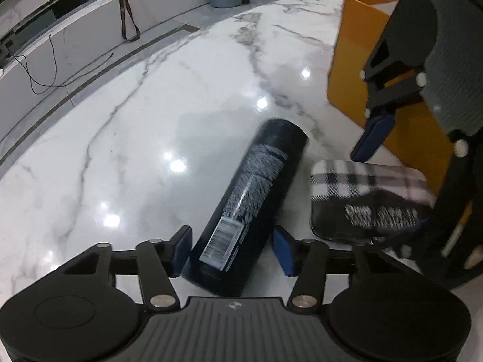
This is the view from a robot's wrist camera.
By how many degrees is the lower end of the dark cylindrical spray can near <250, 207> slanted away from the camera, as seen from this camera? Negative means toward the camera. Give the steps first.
Ends: lower <206, 290>; upper <290, 121>
Axis, upper to lower (right, down, forward): x=-0.43, y=0.80, z=-0.41
Result: -23
